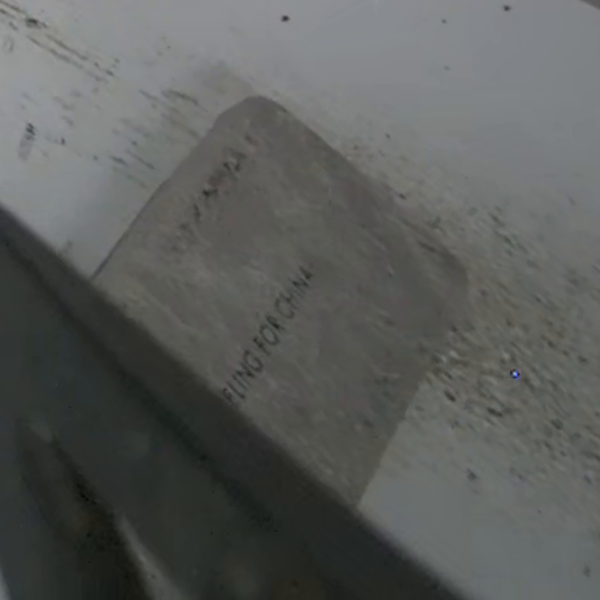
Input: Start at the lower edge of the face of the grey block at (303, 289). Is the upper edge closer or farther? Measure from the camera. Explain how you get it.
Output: Normal (right, down, forward): [0.60, -0.33, -0.72]
Result: Farther.
